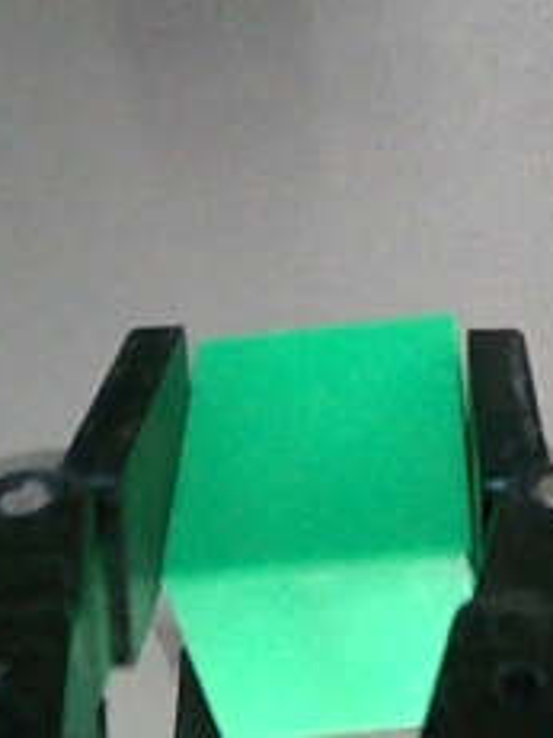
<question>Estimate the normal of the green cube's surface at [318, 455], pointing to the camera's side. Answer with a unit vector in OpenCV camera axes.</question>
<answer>(-0.18, -0.63, -0.76)</answer>
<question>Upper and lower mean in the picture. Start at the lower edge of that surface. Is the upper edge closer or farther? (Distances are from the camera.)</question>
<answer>farther</answer>
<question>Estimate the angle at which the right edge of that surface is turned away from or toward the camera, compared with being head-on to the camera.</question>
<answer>11° toward</answer>
